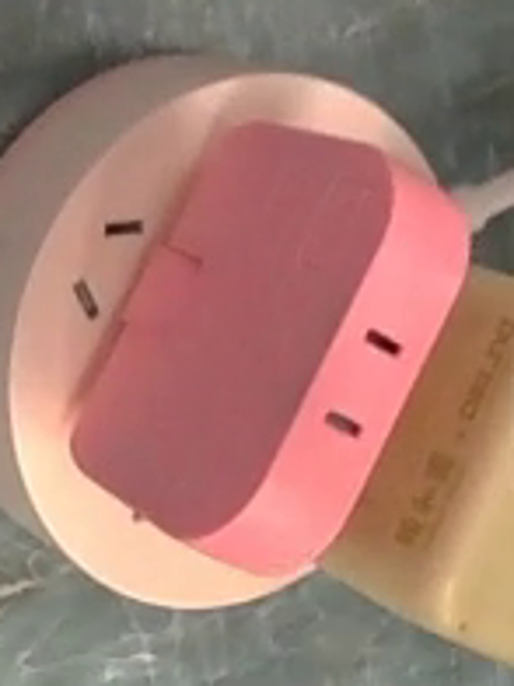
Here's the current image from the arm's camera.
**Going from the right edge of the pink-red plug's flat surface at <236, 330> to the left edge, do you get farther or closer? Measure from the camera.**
farther

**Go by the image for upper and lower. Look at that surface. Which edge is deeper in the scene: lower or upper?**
upper

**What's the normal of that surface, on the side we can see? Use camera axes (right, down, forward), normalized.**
(-0.68, -0.32, -0.66)

